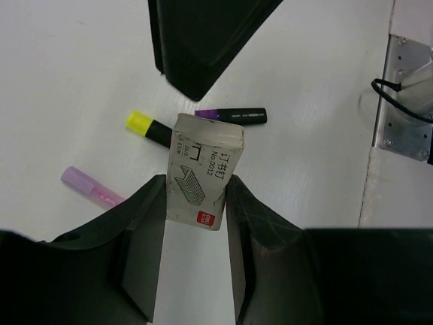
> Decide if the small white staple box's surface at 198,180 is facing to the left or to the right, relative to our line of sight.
left
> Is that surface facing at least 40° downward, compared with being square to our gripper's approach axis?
no
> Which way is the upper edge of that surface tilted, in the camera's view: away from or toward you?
toward
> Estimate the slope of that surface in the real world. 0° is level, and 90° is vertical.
49°
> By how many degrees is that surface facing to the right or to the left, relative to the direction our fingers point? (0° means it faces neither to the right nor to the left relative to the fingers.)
left by 10°
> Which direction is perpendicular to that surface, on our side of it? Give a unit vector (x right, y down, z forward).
x=-0.14, y=0.60, z=-0.78
